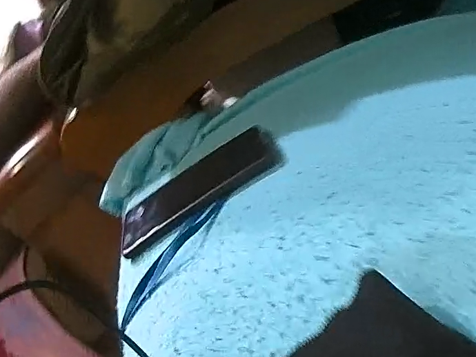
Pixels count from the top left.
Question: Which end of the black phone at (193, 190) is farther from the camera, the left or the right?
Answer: the left end

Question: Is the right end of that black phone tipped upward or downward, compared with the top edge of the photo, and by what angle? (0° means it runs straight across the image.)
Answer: upward by 33°

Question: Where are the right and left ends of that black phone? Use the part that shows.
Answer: (274, 140) and (116, 244)

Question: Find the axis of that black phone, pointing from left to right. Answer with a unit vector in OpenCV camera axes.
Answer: [0.86, -0.51, -0.09]

